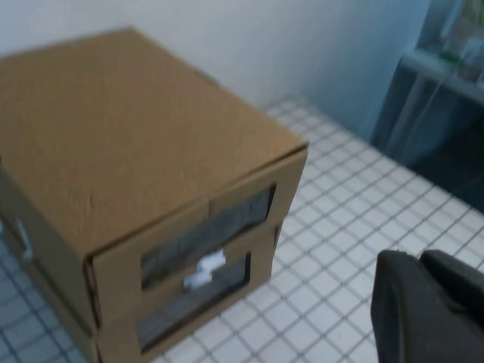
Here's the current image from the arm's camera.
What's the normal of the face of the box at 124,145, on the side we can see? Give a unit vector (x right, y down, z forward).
(0.10, -0.74, -0.67)
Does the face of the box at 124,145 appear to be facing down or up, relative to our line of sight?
Up
